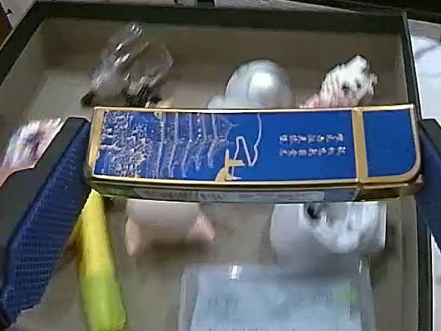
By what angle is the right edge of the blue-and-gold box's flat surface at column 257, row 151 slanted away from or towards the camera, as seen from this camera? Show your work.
Normal (right, down, forward): x=-0.10, y=-0.35, z=-0.93
Result: Towards by 2 degrees
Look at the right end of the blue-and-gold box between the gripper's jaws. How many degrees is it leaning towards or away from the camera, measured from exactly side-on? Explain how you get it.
Ends: right column 419, row 149; left column 86, row 153
Axis, left to right (right, down, forward): x=0.99, y=0.00, z=-0.11
Result: Towards by 2 degrees
